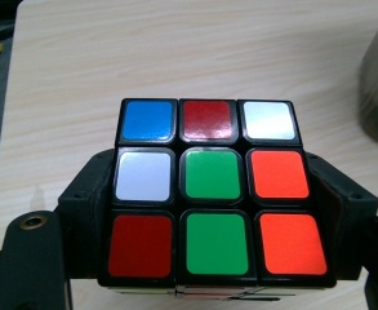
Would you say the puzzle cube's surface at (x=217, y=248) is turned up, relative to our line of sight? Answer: Yes.
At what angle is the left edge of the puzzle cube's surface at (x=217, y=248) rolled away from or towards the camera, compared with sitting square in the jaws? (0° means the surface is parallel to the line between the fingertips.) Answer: 0°.
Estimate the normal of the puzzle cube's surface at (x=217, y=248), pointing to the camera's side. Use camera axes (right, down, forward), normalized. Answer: (0.02, -0.54, -0.84)
